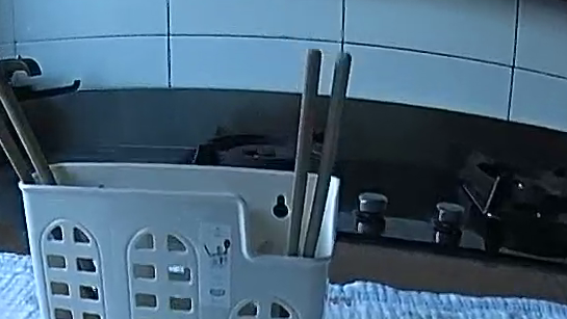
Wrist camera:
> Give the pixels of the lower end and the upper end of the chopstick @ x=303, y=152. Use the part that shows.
x=290, y=256 and x=313, y=48
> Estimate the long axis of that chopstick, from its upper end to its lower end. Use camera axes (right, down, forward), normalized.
x=-0.08, y=0.77, z=0.63
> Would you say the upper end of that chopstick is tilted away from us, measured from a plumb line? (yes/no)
No.
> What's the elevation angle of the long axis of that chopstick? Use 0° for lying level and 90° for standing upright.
62 degrees.
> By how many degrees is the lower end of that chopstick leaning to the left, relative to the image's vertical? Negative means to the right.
6
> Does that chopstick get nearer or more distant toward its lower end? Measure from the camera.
More distant.
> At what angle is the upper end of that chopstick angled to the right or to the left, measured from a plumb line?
Right by 3 degrees.
